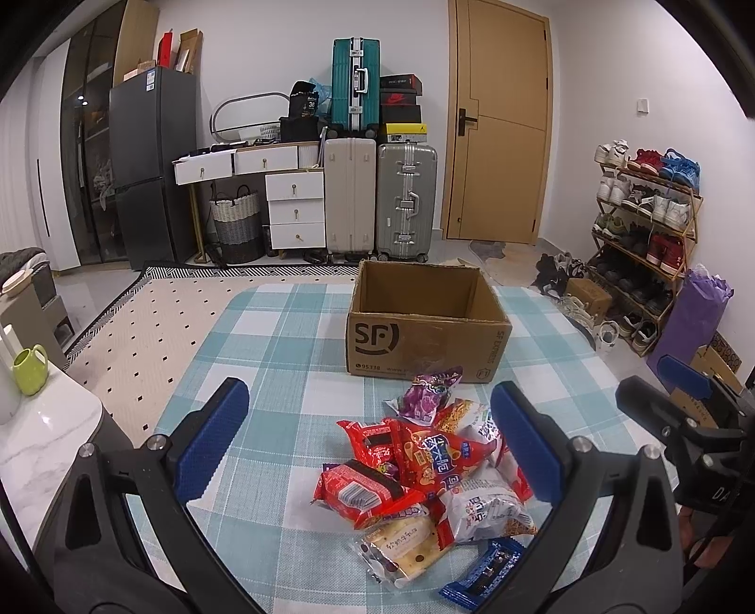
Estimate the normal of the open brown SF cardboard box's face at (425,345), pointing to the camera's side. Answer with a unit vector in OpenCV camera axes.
x=-0.10, y=0.53, z=-0.84
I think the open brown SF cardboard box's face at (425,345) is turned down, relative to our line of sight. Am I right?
yes
